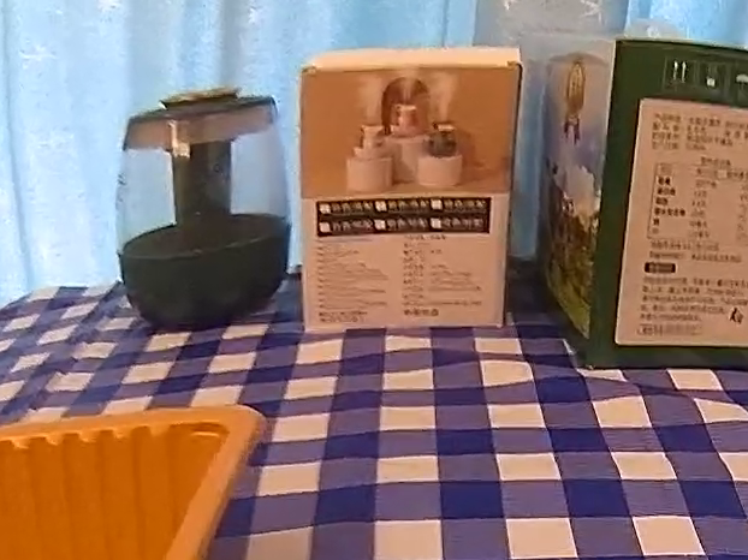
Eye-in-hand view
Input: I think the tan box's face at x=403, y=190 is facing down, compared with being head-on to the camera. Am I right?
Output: yes
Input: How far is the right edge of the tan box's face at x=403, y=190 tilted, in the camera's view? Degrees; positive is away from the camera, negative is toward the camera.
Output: -5
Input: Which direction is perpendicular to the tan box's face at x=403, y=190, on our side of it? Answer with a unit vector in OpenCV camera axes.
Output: x=-0.11, y=0.25, z=-0.96
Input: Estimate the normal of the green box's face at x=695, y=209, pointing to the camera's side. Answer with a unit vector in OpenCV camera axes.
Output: x=0.02, y=0.28, z=-0.96
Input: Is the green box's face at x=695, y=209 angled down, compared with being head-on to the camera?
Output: yes
